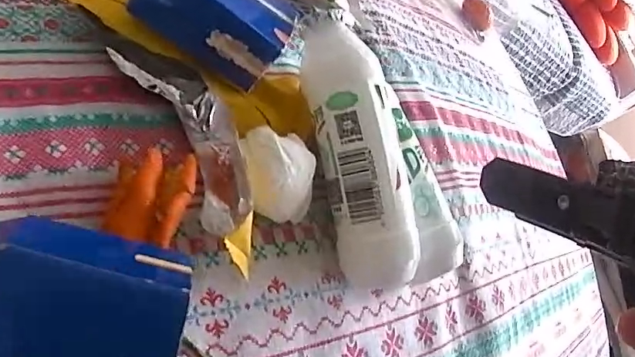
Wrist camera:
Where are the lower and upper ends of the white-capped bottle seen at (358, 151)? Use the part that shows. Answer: (379, 290) and (319, 16)
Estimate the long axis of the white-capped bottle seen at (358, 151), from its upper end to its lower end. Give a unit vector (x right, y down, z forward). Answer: [0.18, 0.98, -0.09]
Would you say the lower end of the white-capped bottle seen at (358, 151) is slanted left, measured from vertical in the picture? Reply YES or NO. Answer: NO
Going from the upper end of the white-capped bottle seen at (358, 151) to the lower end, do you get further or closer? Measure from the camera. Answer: closer
